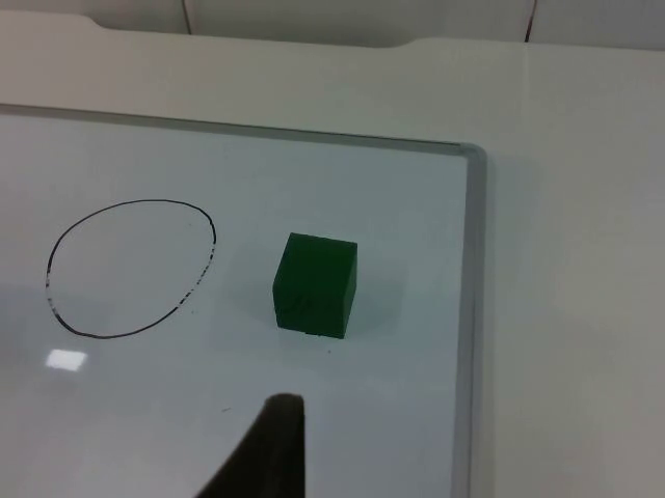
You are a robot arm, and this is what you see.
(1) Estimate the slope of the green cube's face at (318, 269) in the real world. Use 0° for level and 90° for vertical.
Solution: 1 deg
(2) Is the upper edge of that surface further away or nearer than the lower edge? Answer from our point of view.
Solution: Further away
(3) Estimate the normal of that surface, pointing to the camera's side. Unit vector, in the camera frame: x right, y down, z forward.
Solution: [-0.04, -0.67, -0.74]
